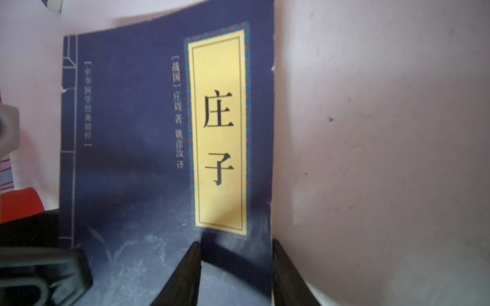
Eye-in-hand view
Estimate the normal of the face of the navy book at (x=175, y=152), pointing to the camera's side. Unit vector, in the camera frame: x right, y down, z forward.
x=-0.24, y=0.09, z=-0.97
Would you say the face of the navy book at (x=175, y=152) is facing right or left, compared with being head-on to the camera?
left
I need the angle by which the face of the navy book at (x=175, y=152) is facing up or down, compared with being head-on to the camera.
6° down
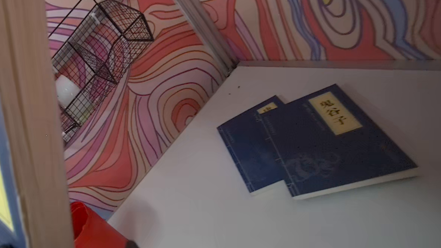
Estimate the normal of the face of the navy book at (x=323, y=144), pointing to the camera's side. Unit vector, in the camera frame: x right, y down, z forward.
x=-0.42, y=-0.68, z=-0.60
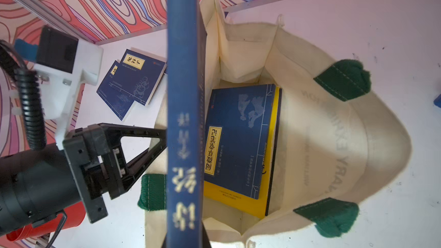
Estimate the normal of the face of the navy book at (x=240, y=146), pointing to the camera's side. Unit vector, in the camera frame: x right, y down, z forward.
x=-0.29, y=-0.20, z=-0.94
